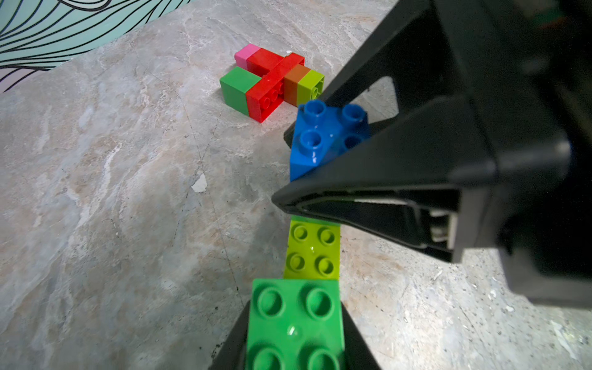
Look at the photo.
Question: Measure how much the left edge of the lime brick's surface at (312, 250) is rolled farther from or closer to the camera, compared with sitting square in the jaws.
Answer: farther from the camera by 5°

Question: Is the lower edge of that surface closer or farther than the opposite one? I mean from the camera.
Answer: closer

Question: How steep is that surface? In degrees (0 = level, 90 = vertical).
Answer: 7°

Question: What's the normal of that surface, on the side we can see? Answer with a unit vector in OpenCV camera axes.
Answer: [-0.08, -0.45, -0.89]

